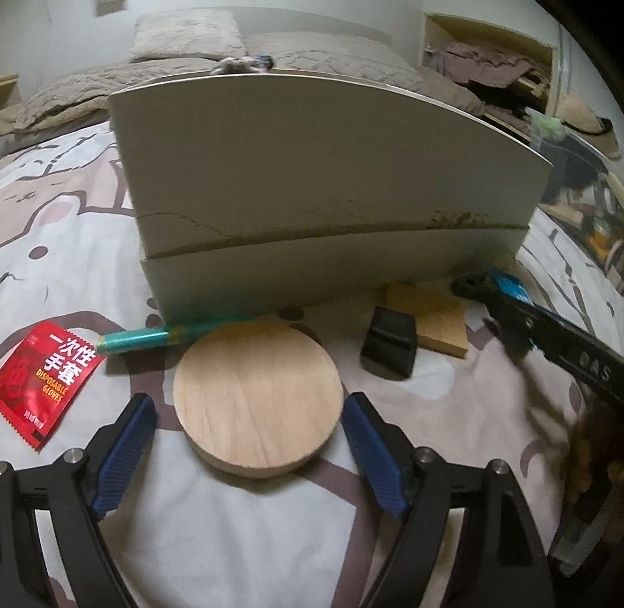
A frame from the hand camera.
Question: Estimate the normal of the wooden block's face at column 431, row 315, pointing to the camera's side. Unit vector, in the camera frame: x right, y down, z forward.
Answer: [0.12, -0.70, -0.70]

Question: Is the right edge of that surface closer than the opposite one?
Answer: No.

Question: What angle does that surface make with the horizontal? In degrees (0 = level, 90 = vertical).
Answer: 2°.

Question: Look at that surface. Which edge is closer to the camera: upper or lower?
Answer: The lower edge.

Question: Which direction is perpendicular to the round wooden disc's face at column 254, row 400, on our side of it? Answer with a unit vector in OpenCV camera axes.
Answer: [0.15, -0.69, -0.70]

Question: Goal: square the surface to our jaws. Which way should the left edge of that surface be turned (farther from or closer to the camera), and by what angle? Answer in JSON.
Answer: {"turn": "closer", "degrees": 2}

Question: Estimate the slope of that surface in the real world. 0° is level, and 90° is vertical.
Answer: 0°.

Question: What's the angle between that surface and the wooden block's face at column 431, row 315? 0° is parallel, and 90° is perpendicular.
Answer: 2°.

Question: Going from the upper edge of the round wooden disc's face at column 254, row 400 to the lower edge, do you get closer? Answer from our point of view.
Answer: Yes.

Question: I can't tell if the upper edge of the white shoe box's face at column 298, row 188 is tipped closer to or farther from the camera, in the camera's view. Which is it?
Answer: Closer.

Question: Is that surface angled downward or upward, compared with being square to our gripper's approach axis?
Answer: Down.

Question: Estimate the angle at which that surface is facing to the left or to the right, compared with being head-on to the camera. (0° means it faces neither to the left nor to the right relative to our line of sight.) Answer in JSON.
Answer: {"direction": "right", "degrees": 22}

